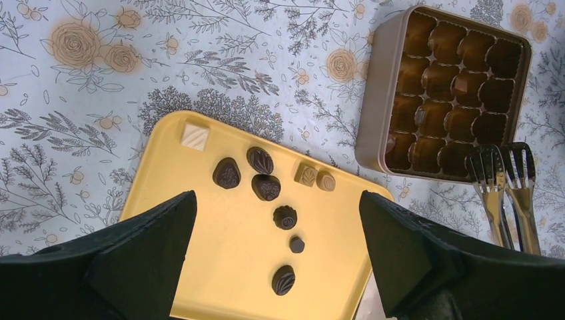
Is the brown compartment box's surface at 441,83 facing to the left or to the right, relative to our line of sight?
to the right
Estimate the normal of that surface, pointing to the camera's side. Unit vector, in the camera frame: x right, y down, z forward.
[0.22, 0.10, -0.97]
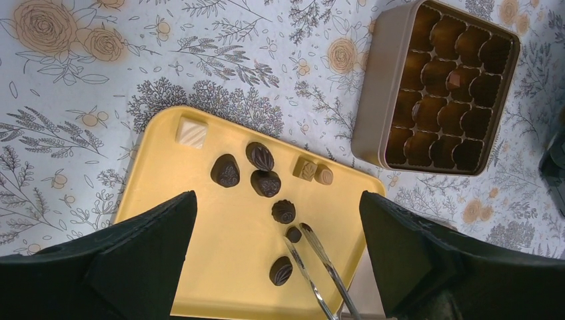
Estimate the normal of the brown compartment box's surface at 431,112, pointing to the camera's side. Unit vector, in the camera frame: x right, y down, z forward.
[0.32, 0.22, -0.92]
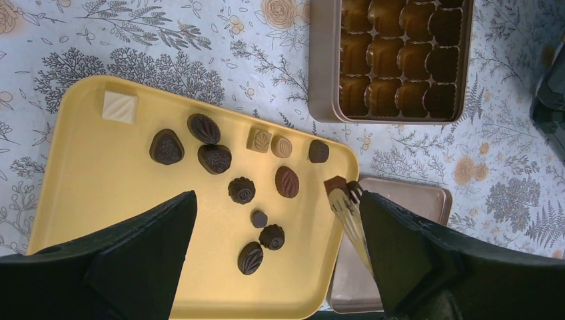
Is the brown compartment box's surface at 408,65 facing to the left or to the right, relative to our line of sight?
to the right
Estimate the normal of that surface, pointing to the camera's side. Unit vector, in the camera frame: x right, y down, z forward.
[0.32, 0.10, -0.94]
